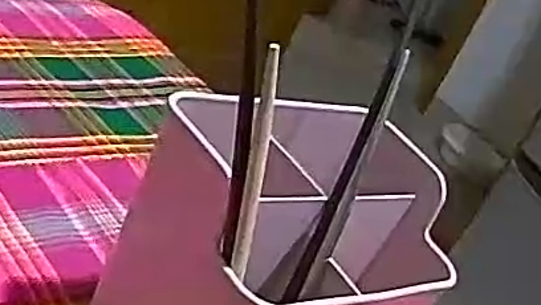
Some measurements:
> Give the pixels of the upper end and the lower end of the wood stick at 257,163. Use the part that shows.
275,43 and 235,283
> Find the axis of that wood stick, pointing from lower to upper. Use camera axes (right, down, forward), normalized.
(0.16, -0.86, -0.48)
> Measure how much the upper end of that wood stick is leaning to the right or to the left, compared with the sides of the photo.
9° to the right
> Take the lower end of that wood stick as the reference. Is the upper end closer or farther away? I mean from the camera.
closer
